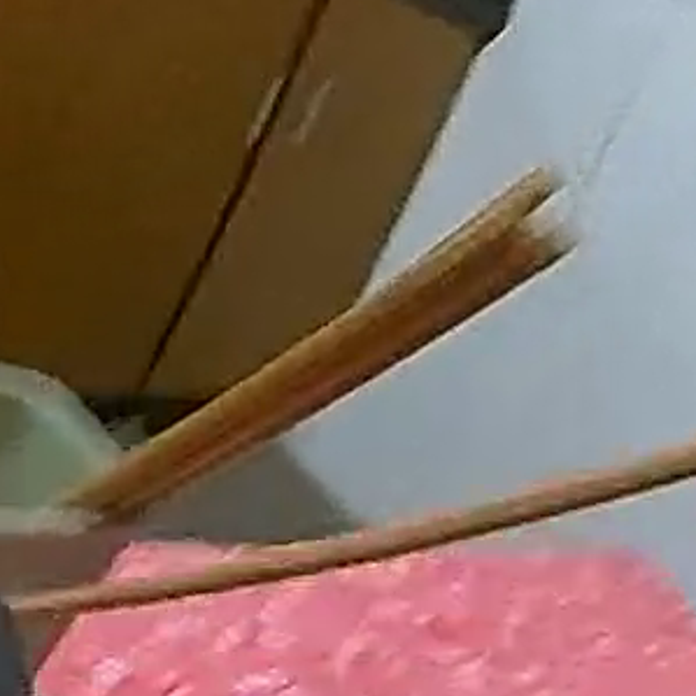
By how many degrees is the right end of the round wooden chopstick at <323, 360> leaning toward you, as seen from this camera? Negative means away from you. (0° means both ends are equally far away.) 15
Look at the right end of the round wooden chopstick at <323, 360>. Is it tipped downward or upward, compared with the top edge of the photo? upward
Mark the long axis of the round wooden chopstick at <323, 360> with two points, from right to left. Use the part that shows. <560, 184> and <77, 524>
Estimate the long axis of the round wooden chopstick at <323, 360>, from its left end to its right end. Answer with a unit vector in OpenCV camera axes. (0.80, -0.55, -0.23)
